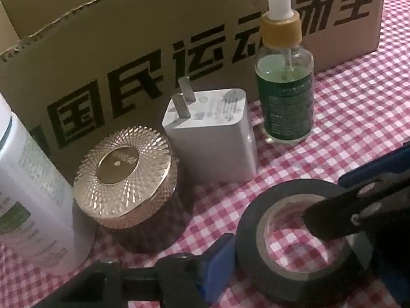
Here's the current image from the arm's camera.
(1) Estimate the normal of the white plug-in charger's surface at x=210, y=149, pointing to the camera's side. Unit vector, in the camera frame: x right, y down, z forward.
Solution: (-0.13, 0.75, -0.65)
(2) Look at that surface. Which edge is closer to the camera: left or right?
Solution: Right
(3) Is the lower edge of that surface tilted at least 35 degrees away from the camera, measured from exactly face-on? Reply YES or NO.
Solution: YES
